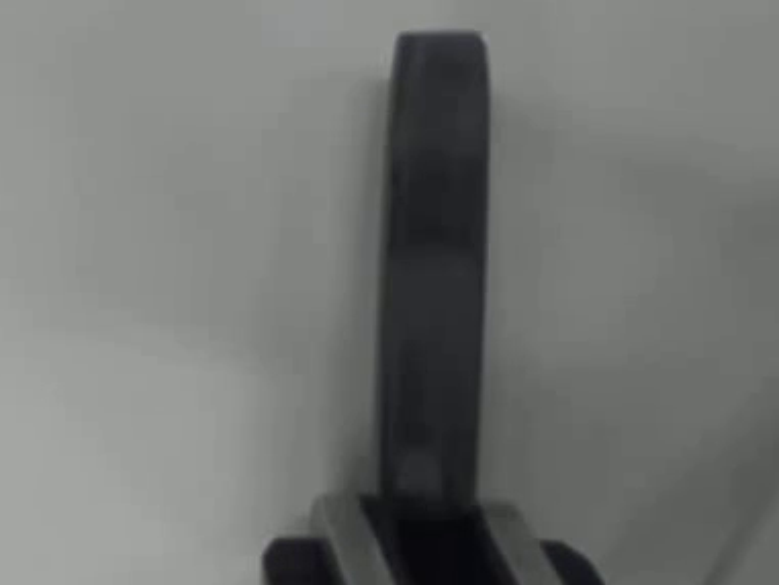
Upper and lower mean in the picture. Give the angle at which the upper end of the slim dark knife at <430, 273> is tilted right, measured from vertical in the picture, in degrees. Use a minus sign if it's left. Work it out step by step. Ends: upper <436, 32>; lower <424, 505>
Result: 2
